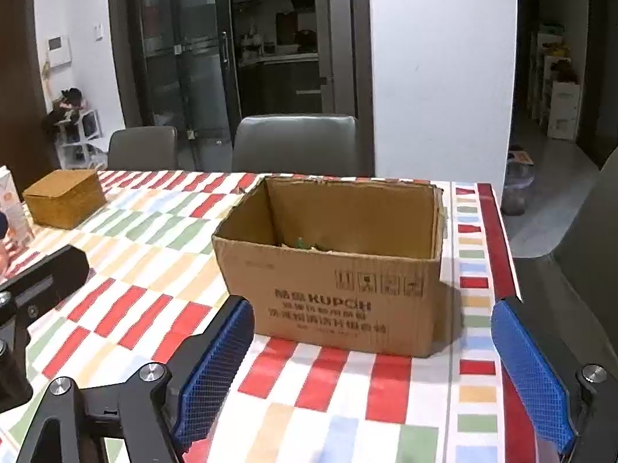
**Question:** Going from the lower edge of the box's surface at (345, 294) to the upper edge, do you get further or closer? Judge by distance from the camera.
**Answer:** Closer

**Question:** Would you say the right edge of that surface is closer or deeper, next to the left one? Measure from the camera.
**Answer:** Closer

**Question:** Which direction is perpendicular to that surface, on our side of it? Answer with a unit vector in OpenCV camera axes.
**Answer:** (-0.32, 0.57, -0.75)

